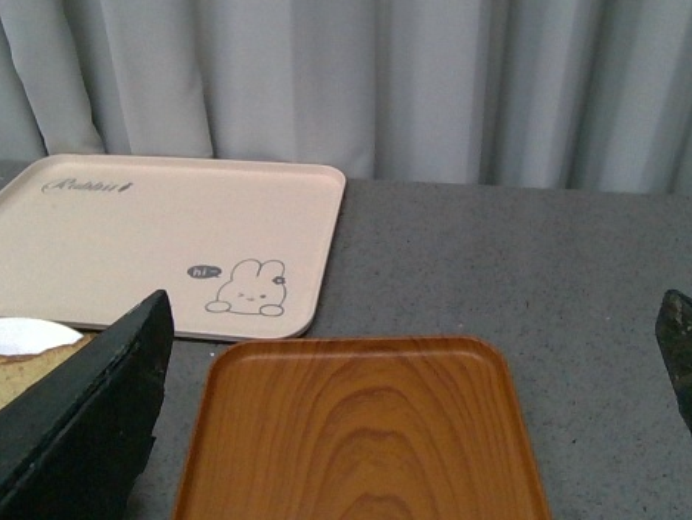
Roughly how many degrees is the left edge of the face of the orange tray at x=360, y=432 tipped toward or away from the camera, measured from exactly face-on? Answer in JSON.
{"direction": "away", "degrees": 1}
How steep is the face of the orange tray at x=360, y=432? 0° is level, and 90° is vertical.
1°
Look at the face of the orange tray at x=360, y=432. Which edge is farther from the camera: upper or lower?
The upper edge
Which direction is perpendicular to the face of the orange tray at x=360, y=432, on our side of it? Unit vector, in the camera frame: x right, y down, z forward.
[-0.03, -0.78, -0.63]
